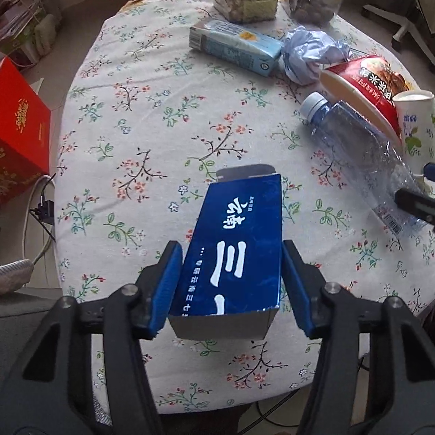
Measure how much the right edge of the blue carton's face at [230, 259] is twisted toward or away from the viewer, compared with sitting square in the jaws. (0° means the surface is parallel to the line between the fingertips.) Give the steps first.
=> Normal (right, down, forward): x=-0.22, y=-0.73, z=-0.64
Line between the fingertips: x=1.00, y=0.01, z=-0.04
Result: Toward by 12 degrees
